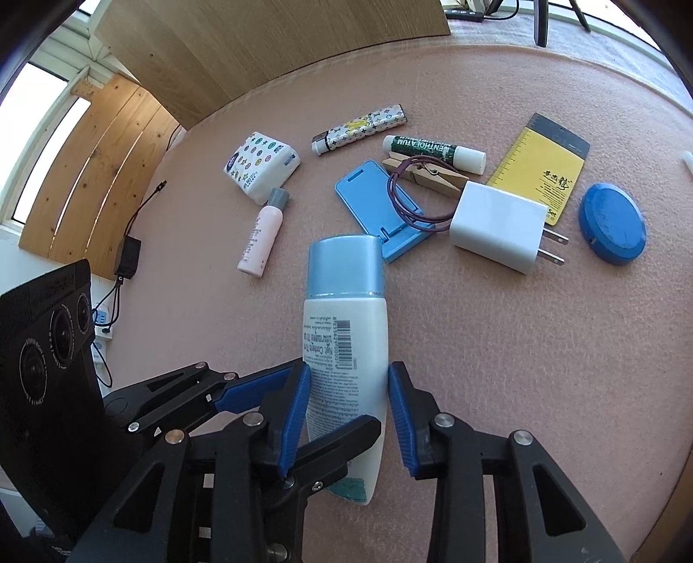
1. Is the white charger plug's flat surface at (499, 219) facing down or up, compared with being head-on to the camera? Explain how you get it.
Normal (right, down, forward): x=-0.45, y=-0.27, z=-0.85
Result: Up.
